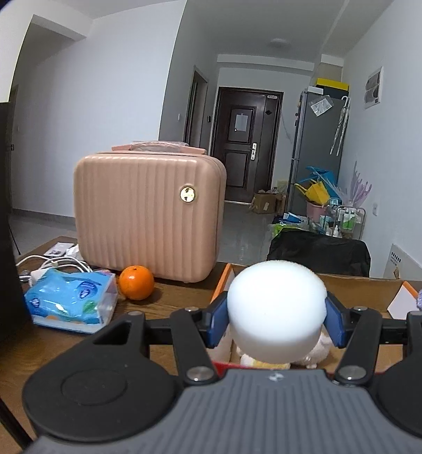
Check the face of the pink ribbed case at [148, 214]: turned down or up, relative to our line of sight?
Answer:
Down
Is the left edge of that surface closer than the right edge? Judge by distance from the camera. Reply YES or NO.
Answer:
NO
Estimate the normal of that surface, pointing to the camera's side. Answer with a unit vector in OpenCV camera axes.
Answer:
(-0.17, 0.28, -0.94)
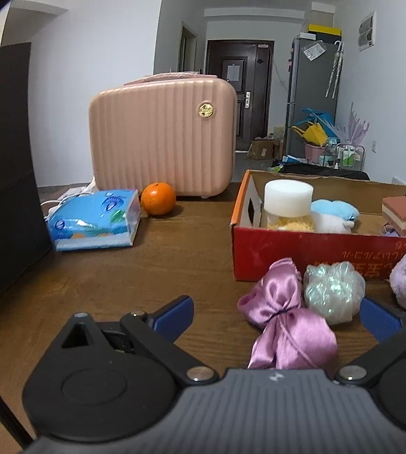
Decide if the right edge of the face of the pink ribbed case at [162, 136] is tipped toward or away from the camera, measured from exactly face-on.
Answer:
Toward
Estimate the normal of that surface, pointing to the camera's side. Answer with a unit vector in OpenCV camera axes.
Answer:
(-0.15, 0.45, -0.88)
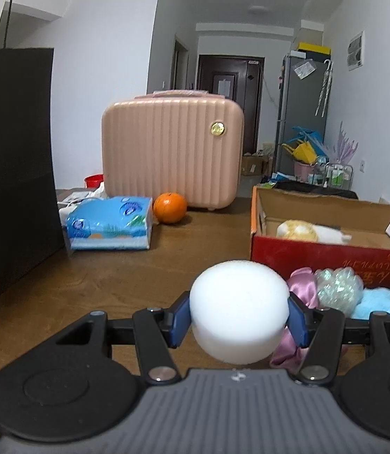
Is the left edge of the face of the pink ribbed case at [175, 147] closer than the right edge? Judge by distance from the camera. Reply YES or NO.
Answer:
NO
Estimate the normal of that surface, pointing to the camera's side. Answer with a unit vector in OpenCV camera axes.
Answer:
(-0.15, 0.40, -0.90)
